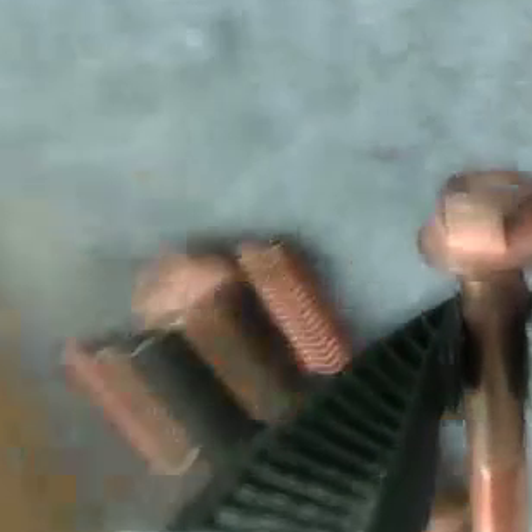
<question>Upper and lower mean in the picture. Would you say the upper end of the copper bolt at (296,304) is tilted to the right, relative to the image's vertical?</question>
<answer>no</answer>
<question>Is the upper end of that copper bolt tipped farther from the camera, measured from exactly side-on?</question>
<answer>no</answer>
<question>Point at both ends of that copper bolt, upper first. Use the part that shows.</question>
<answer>(255,236) and (338,372)</answer>
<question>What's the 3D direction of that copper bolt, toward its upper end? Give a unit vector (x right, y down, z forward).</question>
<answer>x=-0.50, y=-0.85, z=-0.16</answer>
